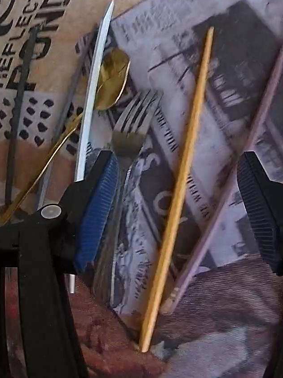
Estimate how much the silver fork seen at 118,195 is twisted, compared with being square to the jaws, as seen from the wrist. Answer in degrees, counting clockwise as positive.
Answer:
11
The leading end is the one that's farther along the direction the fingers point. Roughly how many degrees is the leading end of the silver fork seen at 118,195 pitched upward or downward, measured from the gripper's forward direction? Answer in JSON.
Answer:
{"direction": "up", "degrees": 52}
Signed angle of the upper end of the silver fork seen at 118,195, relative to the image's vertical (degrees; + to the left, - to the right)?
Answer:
-11
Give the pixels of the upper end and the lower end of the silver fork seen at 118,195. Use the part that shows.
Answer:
141,86 and 100,302
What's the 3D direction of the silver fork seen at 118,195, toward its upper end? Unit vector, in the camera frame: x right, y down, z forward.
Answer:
[0.18, -0.98, 0.02]
